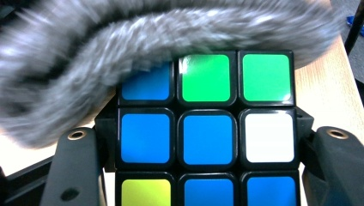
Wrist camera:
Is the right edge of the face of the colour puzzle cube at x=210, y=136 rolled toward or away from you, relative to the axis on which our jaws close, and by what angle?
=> Toward me by 1 degree
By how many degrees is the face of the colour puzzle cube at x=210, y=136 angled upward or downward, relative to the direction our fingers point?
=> Upward by 22 degrees
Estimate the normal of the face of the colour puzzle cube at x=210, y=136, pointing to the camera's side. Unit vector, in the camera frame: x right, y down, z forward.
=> (-0.02, -0.06, -1.00)
